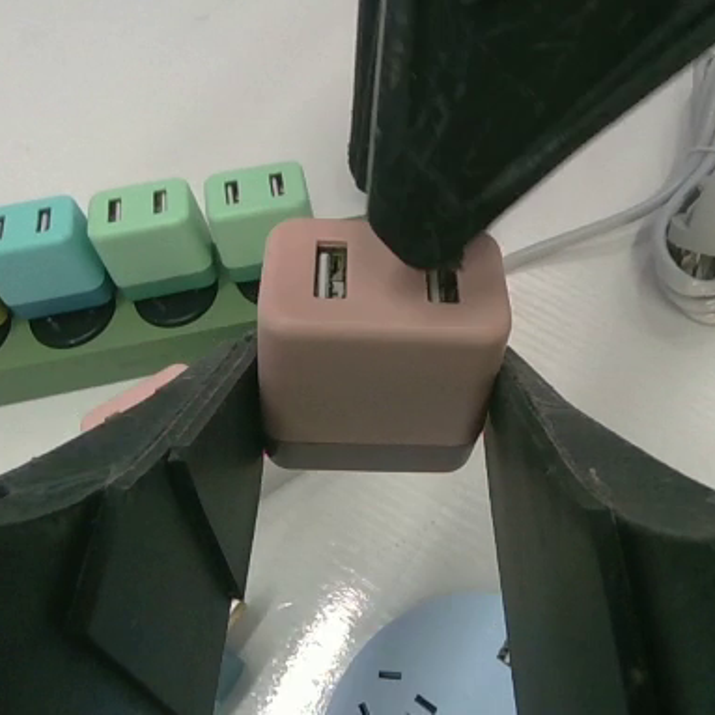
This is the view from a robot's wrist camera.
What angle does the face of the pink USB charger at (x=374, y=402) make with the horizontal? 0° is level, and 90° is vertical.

75°.

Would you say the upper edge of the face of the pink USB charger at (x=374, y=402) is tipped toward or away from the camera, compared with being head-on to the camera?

Toward.

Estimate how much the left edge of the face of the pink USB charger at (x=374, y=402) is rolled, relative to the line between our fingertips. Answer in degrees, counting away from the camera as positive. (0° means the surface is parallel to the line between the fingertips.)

0

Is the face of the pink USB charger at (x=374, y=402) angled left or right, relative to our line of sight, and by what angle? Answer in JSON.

{"direction": "left", "degrees": 3}

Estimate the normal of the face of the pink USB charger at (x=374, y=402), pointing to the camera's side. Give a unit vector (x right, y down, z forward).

(-0.05, 0.75, -0.67)

